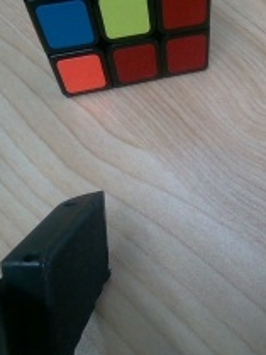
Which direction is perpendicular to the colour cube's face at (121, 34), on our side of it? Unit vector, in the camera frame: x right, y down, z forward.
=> (0.18, 0.77, -0.62)
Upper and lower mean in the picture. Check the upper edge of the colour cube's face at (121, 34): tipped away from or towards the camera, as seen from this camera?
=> towards
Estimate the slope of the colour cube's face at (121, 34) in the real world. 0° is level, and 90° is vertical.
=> 86°
